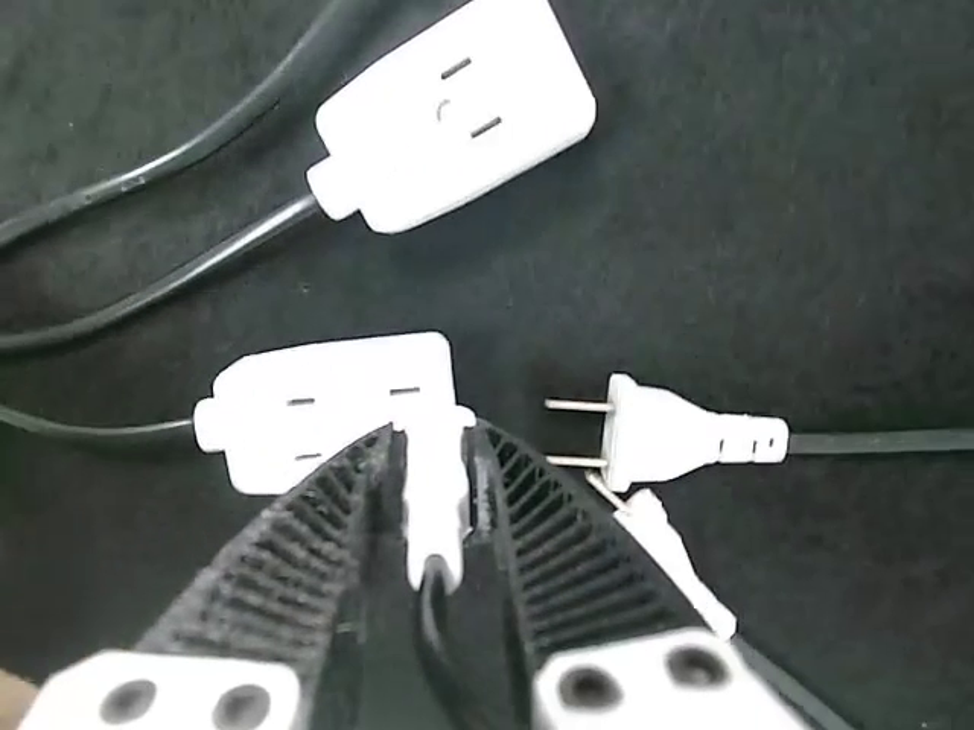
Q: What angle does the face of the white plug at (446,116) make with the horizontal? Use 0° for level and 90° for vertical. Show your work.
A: Normal (right, down, forward): [-0.13, 0.24, -0.96]
Up: [-0.09, 0.20, -0.98]
Result: 3°
